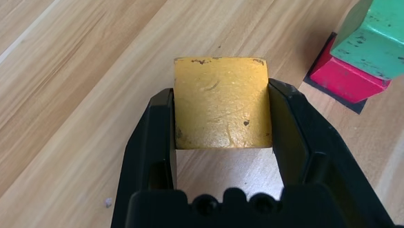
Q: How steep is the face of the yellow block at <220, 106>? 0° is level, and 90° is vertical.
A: 6°
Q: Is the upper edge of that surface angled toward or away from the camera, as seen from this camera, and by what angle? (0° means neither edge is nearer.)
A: 8° away
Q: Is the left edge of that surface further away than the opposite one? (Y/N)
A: N
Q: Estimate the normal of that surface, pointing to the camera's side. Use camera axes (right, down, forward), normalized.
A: [0.08, -0.11, -0.99]
